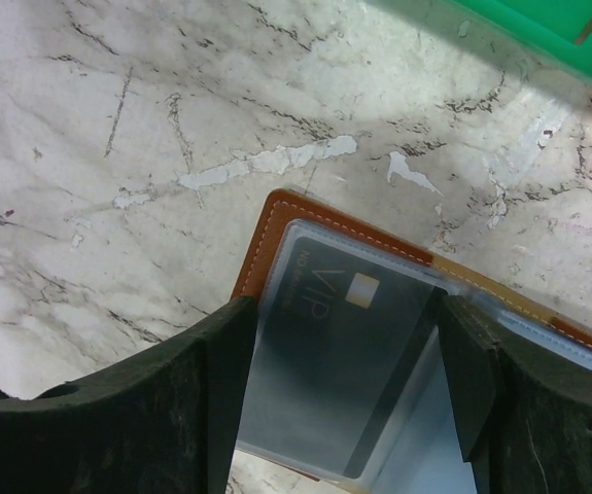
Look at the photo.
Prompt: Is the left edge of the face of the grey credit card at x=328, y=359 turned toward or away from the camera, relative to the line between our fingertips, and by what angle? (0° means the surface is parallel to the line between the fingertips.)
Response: away from the camera by 7 deg

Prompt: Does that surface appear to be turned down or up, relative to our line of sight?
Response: down

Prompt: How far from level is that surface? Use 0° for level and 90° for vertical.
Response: 2 deg

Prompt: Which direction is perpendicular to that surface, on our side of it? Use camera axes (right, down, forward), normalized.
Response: x=-0.26, y=0.26, z=-0.93

